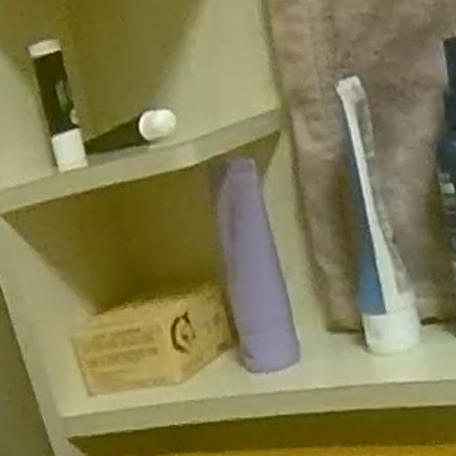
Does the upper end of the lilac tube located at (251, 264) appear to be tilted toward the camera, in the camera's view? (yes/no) yes
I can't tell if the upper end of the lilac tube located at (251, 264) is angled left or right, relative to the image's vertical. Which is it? left
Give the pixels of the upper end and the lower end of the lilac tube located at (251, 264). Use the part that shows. (229, 158) and (275, 371)
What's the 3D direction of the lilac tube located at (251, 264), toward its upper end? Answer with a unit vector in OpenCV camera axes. [-0.22, -0.97, -0.11]
